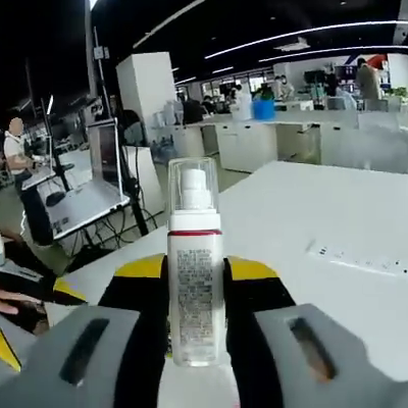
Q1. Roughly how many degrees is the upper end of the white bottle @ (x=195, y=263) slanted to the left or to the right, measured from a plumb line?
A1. Right by 16°

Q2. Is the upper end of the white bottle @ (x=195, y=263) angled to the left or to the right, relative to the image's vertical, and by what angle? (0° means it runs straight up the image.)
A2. Left by 2°

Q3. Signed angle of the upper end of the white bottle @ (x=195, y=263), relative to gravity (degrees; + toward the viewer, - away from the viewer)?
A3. -35

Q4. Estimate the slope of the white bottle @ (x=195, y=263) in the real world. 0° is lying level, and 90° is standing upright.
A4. 53°

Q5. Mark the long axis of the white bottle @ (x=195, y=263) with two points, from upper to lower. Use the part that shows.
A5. (x=192, y=158) and (x=199, y=365)

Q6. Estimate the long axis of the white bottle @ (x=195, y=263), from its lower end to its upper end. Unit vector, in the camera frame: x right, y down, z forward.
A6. x=-0.04, y=-0.99, z=0.16

